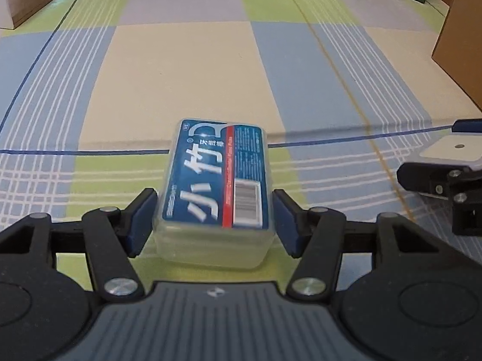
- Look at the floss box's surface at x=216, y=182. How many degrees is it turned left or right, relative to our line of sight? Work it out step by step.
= Normal (right, down, forward): x=0.11, y=-0.61, z=-0.79
Result: 4° right.
